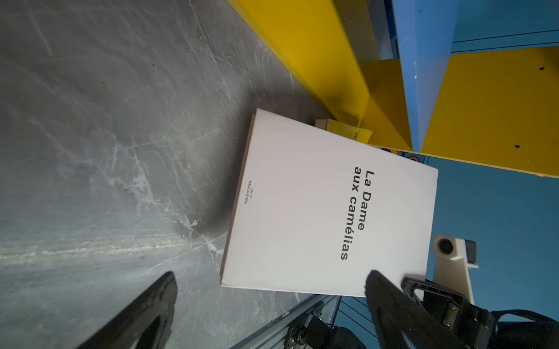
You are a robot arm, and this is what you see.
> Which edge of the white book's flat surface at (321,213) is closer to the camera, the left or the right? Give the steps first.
Normal (right, down, forward): x=0.38, y=0.04, z=-0.92
Result: left
